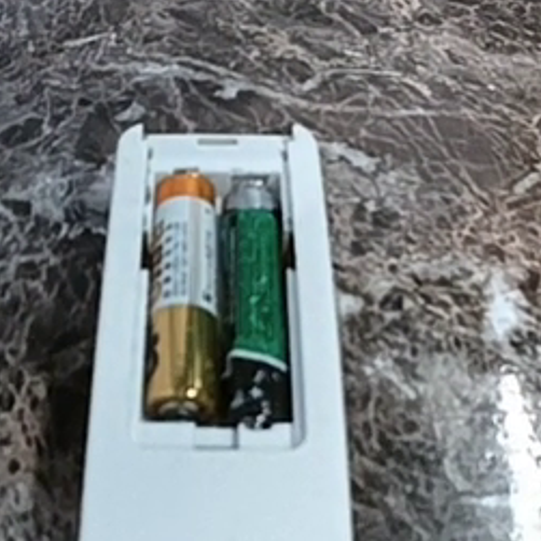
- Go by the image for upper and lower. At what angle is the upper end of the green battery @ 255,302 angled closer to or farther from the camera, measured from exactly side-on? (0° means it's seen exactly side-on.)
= 34 deg farther
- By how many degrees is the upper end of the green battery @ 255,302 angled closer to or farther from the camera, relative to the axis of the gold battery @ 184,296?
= 1 deg closer
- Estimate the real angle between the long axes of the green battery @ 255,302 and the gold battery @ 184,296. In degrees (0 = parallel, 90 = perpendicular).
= 1 deg
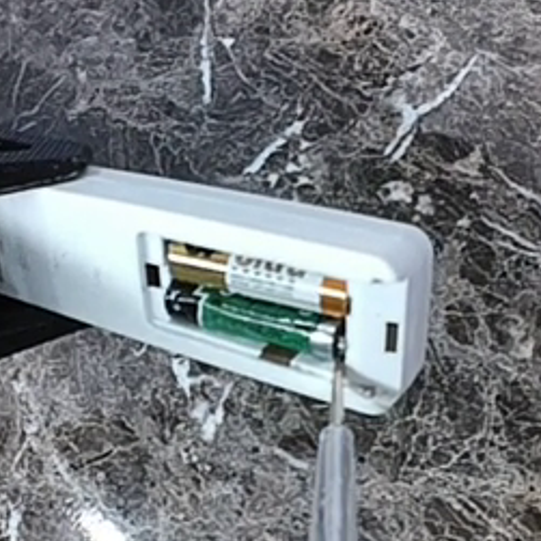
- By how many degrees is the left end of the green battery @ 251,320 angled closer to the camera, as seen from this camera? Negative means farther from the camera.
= -29
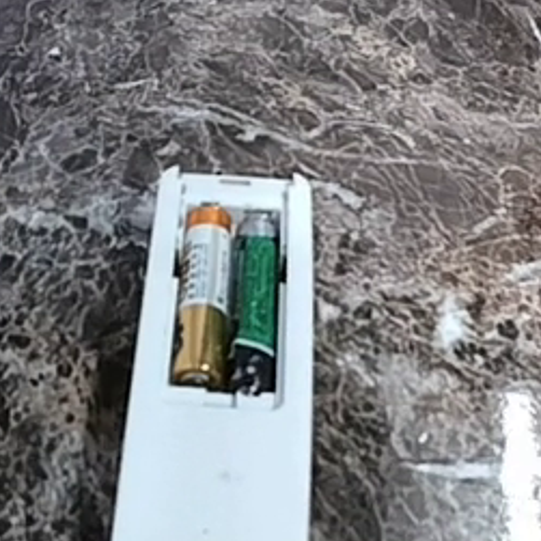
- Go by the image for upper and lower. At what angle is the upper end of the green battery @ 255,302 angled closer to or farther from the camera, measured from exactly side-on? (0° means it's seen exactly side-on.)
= 33 deg farther
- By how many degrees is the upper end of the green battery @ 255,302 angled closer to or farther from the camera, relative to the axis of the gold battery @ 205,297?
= 1 deg closer
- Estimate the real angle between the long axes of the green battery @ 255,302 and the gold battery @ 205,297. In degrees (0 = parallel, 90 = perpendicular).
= 1 deg
